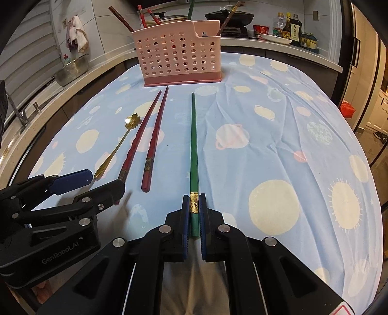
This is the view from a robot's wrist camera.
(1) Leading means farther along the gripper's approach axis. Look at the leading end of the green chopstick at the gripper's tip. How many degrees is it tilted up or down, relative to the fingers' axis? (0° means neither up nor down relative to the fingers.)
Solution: 34° up
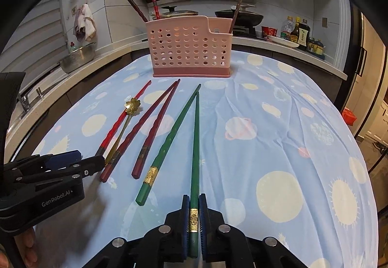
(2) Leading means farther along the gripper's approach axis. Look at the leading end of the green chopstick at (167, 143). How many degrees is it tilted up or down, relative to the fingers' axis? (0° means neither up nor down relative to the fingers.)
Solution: 38° up
